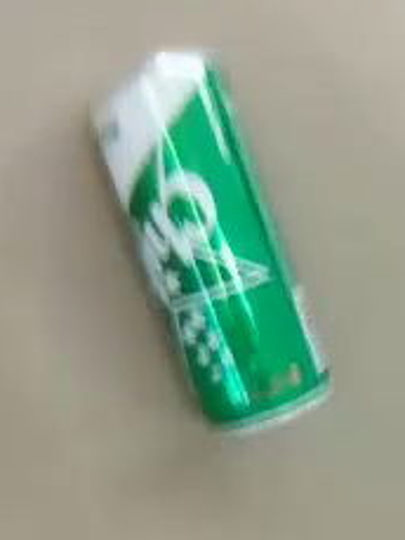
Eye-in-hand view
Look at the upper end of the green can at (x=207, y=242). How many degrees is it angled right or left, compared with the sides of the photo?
left by 20°

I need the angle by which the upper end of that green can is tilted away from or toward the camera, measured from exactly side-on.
0°

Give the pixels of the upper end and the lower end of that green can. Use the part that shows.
(x=141, y=59) and (x=273, y=424)

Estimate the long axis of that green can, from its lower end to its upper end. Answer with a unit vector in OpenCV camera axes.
[-0.35, -0.94, -0.03]

